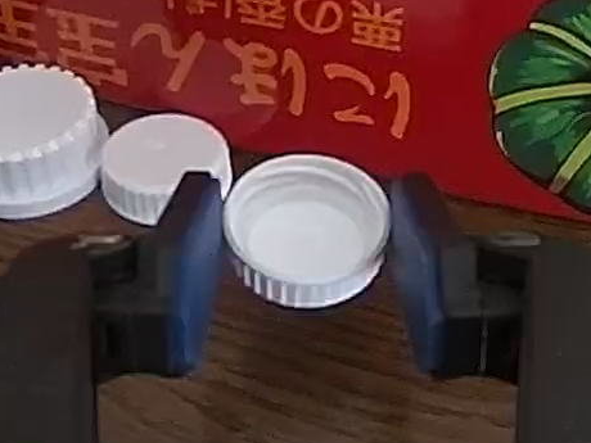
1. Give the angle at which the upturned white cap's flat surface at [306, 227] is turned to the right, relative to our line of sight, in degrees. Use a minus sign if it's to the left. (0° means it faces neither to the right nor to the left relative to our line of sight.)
4
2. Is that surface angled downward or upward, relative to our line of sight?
Upward.
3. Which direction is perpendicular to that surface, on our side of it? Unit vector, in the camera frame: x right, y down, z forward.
x=0.05, y=-0.59, z=-0.81
